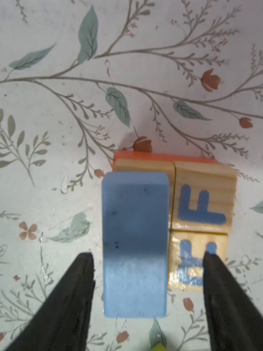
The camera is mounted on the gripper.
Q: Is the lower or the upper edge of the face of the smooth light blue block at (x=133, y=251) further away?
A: lower
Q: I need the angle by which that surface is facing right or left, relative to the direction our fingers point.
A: 1 degree left
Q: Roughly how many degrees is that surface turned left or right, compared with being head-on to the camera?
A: 4 degrees left
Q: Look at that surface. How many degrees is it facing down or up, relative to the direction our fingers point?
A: 18 degrees up
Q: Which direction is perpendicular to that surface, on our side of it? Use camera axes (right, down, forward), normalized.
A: (-0.08, 0.31, -0.95)
